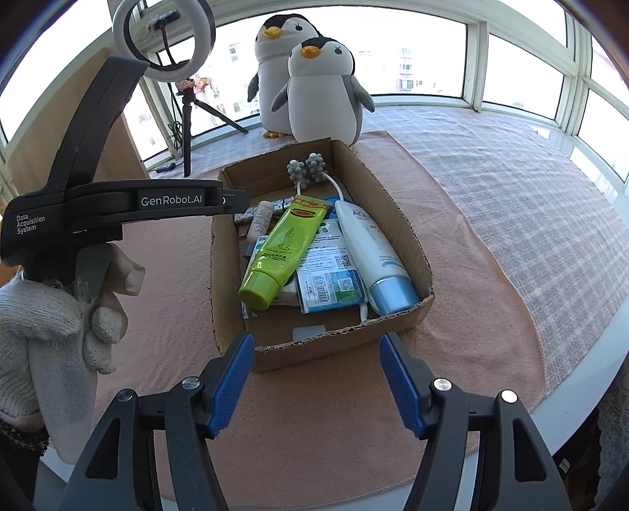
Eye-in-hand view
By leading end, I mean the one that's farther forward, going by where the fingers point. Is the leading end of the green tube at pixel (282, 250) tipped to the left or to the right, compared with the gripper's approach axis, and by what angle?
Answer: To the right by 19°.
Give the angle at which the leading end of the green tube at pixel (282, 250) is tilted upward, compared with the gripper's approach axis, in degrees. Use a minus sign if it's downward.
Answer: 30
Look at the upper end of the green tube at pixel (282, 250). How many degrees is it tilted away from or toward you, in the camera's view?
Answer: Away from me by 48°.
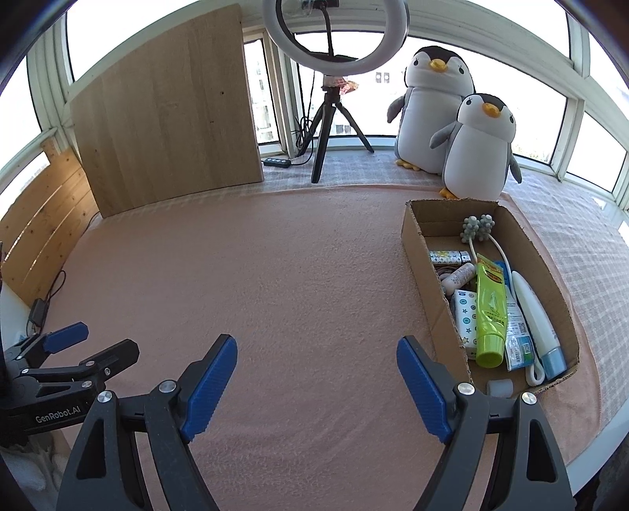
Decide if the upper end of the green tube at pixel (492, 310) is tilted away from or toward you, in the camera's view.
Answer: Away from me.
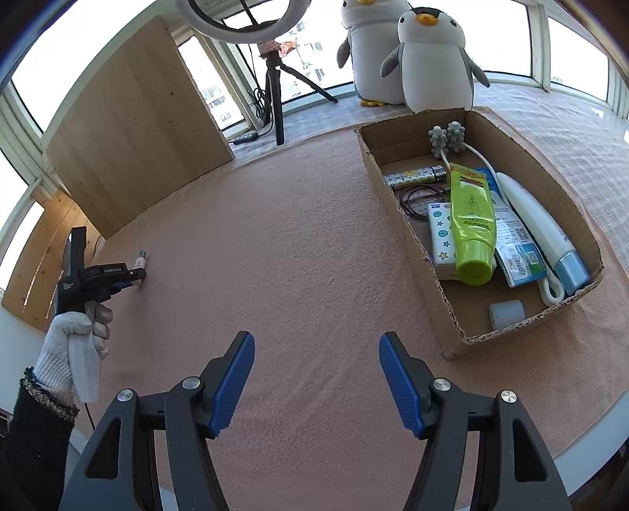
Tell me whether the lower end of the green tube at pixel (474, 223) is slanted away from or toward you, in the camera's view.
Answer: Toward me.
